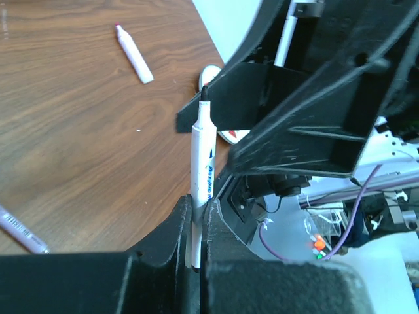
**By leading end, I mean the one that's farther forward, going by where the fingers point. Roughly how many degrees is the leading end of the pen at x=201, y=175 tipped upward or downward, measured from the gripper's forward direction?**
Up by 57°.

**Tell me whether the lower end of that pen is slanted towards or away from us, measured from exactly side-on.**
Away.

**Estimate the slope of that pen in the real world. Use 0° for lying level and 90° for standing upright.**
30°.

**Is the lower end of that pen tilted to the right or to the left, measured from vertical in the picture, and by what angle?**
Left by 4°.

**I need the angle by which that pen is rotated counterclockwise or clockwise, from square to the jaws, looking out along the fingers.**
CW by 5°.

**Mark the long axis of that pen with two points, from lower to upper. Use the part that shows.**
x=194, y=268 and x=207, y=86

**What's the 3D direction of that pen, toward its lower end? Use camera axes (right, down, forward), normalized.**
(-0.08, 0.96, 0.26)

